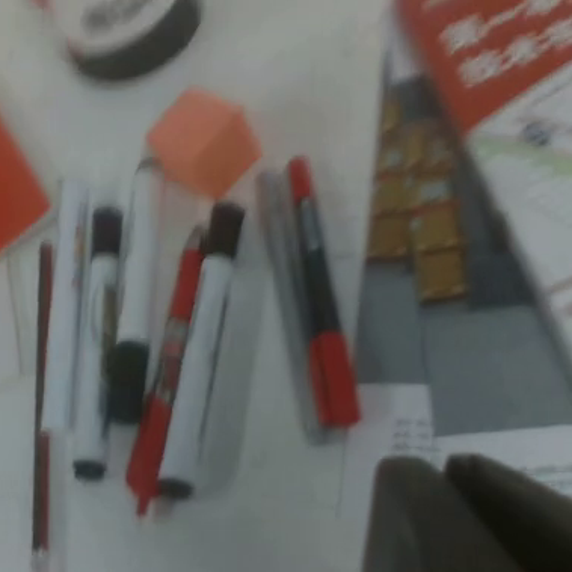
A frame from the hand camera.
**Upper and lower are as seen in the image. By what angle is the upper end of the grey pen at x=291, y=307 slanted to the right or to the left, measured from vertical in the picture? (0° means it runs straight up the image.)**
9 deg to the left

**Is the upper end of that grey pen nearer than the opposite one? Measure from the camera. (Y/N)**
N

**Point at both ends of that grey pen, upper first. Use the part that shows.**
x=270, y=170 and x=313, y=443

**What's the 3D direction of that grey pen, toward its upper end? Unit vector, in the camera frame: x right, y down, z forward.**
x=-0.13, y=-0.82, z=0.56

